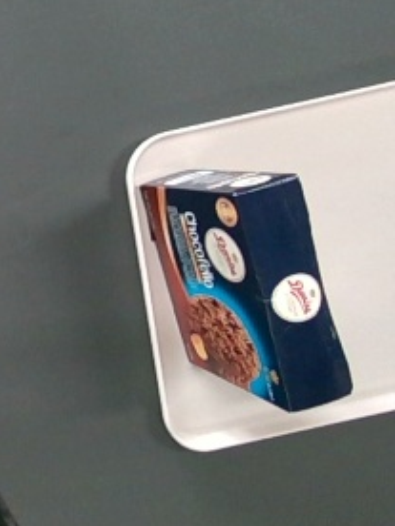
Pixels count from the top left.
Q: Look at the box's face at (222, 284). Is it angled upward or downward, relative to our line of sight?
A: down
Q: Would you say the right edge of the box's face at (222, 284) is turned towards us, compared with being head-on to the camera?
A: yes
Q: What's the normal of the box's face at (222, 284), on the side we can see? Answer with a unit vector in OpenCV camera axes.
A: (-0.83, 0.33, -0.46)
